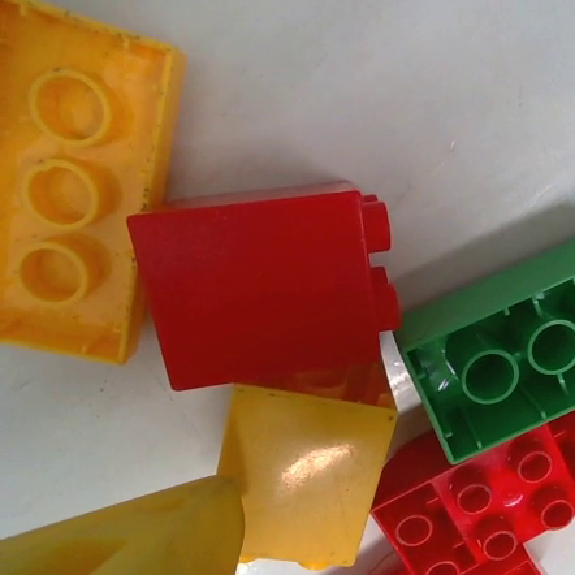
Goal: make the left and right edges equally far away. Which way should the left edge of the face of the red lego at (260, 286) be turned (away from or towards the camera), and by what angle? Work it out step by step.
Normal (right, down, forward): x=-0.09, y=0.25, z=-0.96
Result: turn it 8° towards the camera

